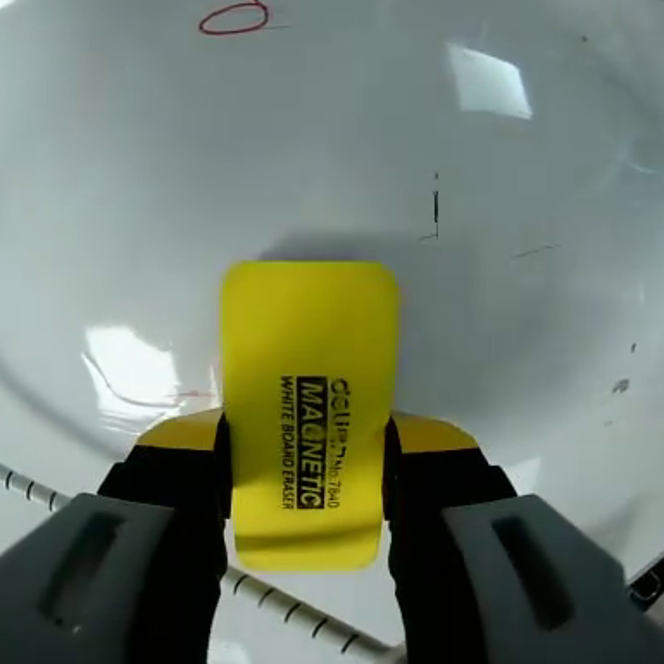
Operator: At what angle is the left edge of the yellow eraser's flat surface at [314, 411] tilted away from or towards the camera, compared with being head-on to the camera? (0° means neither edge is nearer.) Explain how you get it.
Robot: Normal (right, down, forward): (0.09, 0.12, -0.99)
Result: Towards the camera by 2 deg
